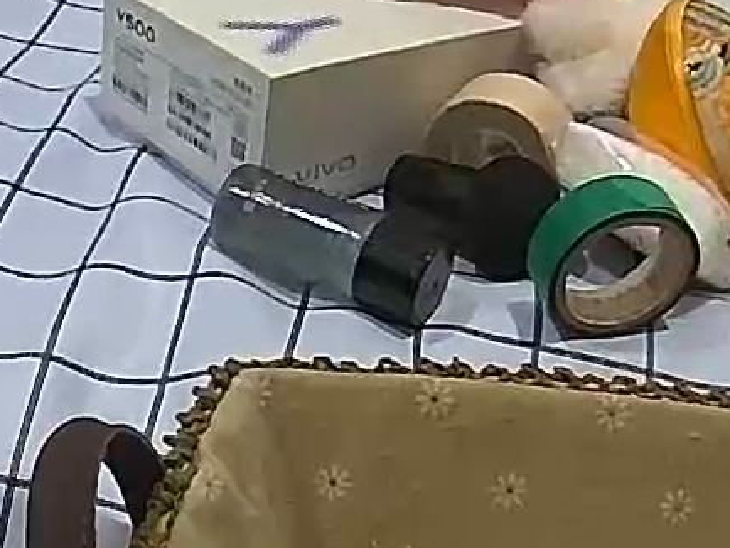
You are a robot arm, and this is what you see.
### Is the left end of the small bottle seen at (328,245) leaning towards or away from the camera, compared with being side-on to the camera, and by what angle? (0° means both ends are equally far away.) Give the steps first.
Ends: left (213,200); right (442,292)
Axis, right to left (right, down, forward): [-0.83, -0.34, 0.44]
Result: 29° away from the camera.

